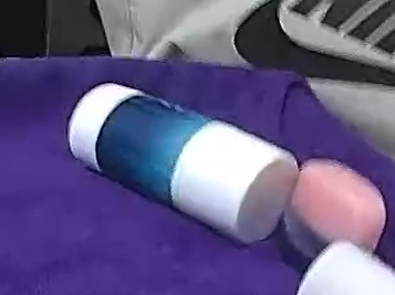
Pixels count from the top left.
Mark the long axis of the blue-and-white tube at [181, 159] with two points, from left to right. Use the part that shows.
[74, 112] and [285, 213]
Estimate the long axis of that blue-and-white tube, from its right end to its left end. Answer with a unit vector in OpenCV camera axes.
[-0.76, -0.37, 0.53]
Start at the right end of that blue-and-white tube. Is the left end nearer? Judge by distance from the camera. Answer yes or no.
No.
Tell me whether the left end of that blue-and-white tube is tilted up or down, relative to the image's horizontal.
Up.
